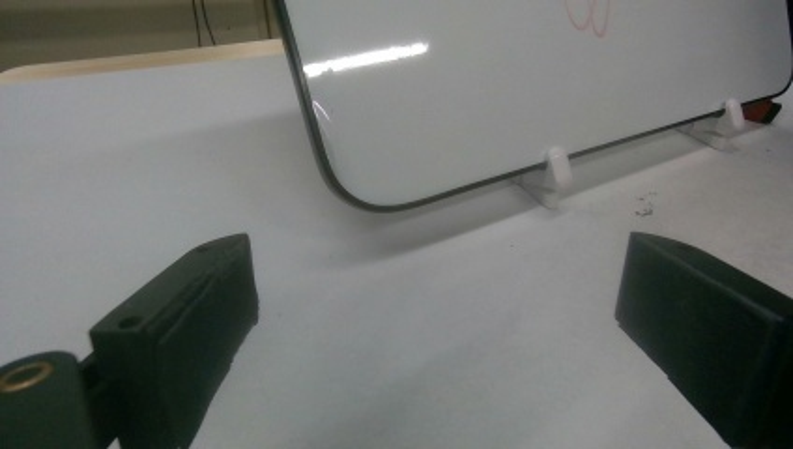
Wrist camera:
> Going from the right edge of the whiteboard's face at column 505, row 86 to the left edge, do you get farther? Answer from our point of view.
no
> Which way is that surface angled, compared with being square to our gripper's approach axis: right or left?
right
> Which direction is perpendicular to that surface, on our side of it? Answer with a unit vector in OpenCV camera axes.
[0.38, 0.00, -0.93]
